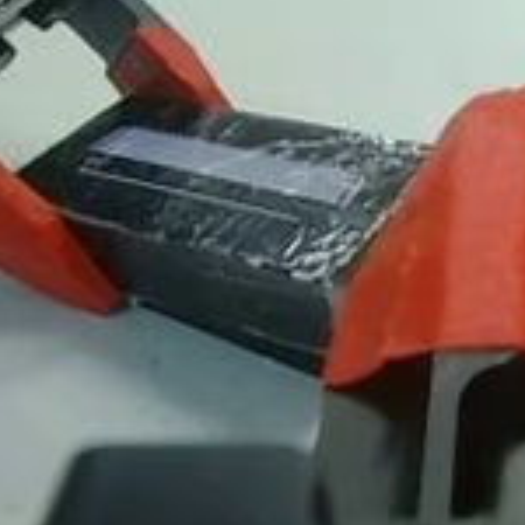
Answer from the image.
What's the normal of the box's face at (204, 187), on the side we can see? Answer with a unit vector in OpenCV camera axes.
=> [-0.37, -0.66, -0.66]
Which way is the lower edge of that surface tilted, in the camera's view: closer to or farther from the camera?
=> closer
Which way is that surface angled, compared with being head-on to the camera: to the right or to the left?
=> left
